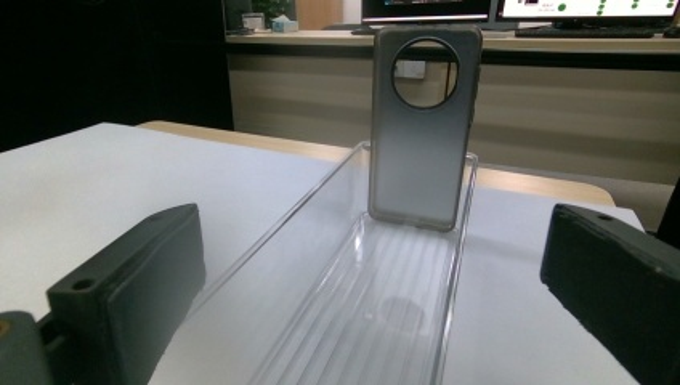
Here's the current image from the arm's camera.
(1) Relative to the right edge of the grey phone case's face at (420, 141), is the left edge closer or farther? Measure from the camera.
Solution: Farther
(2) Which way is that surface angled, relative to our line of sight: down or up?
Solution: Down
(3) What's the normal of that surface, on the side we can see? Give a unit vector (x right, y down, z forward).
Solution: (-0.36, 0.40, -0.84)
